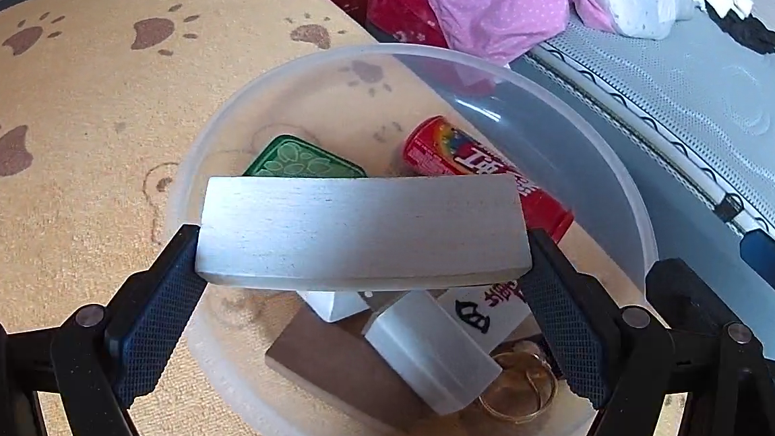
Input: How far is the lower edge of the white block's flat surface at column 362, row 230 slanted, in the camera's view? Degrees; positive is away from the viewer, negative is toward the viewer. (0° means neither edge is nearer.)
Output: -22
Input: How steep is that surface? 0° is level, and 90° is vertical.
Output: 10°
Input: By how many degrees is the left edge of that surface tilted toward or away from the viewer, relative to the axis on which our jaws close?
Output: 1° away from the viewer
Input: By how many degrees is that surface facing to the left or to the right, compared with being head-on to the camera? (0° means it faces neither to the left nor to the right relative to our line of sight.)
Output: 0°
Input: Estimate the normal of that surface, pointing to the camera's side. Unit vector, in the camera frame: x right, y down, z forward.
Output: x=0.05, y=-0.40, z=-0.92
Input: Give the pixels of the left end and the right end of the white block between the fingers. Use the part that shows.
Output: column 196, row 229 and column 530, row 228
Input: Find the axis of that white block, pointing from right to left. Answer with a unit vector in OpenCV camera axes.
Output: x=-1.00, y=0.01, z=-0.06
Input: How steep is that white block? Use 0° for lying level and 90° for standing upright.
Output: 6°
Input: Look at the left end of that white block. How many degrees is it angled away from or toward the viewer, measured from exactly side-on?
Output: 0°
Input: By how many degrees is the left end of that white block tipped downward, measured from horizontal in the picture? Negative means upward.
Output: 0
